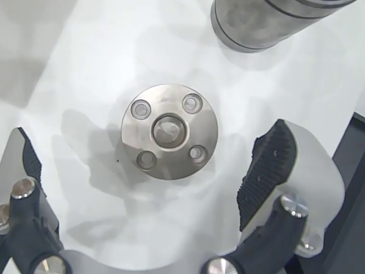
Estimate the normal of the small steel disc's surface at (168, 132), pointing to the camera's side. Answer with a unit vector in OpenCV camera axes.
x=0.10, y=0.07, z=-0.99
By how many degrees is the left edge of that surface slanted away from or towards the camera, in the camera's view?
2 deg towards
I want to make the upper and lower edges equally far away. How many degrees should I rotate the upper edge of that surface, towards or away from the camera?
turn it 3 deg away from the camera
